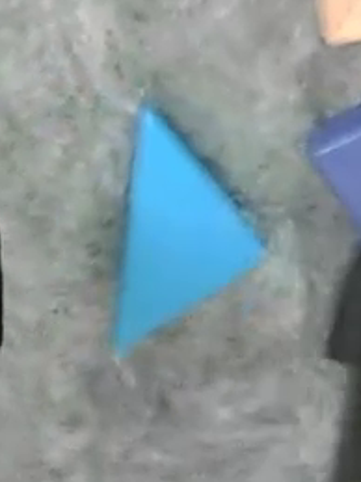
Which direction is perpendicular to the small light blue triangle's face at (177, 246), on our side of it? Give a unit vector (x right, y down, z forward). [0.06, 0.57, -0.82]
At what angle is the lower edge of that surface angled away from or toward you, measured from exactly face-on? away by 35°
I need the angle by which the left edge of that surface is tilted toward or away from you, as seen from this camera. toward by 4°
